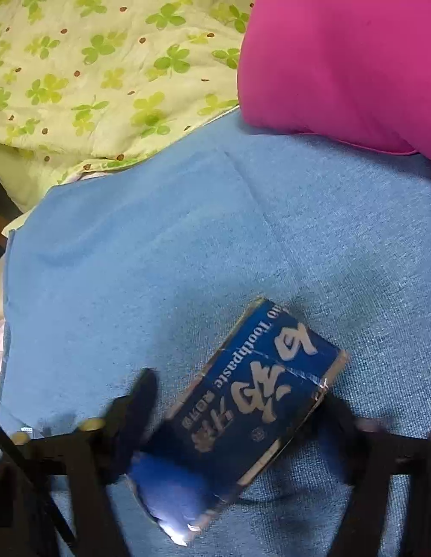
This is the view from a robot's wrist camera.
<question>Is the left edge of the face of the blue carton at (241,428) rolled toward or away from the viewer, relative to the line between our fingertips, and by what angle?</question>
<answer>away by 12 deg</answer>
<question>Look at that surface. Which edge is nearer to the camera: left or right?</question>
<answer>right</answer>
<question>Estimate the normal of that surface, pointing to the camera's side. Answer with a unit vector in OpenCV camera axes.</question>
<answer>(-0.24, -0.52, -0.82)</answer>
